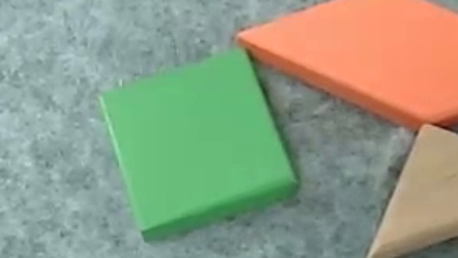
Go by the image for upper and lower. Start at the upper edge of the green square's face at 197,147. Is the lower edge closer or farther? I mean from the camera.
Closer.
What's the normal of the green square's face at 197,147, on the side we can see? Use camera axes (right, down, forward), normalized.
(-0.01, -0.42, -0.91)
